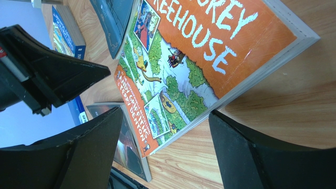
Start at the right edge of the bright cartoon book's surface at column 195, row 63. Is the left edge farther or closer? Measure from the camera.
farther

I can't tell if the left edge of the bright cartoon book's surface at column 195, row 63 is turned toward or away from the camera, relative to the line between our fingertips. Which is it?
away

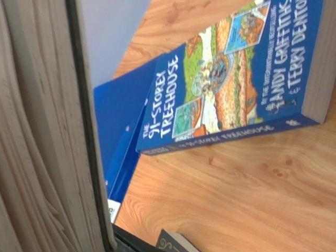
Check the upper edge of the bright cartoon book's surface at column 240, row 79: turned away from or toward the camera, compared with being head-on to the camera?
away

